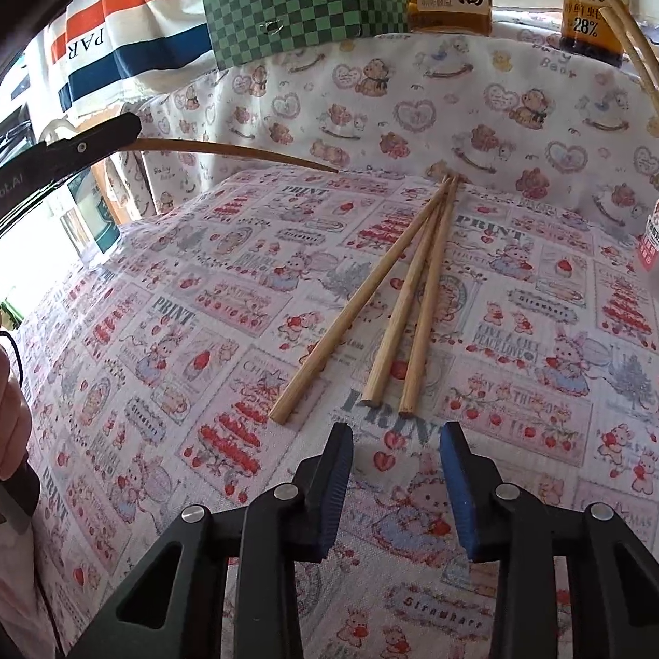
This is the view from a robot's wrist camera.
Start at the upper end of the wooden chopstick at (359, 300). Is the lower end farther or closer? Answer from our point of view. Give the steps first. Ends: lower (275, 422); upper (449, 183)
Axis, upper to lower (right, down, forward): (-0.52, 0.72, -0.46)
Result: closer
